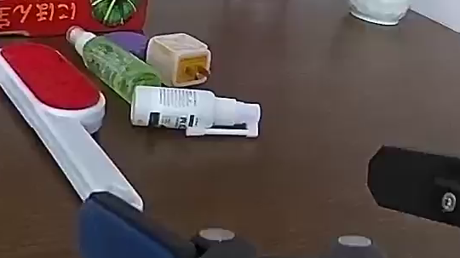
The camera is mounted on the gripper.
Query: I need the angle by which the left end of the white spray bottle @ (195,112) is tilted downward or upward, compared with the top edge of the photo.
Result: 11° up
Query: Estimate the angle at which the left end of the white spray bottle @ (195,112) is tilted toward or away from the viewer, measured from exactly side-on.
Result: 17° toward
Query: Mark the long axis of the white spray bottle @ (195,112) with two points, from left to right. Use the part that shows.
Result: (131,99) and (259,125)
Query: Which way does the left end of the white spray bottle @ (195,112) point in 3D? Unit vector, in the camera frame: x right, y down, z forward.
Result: [-0.92, -0.18, -0.34]
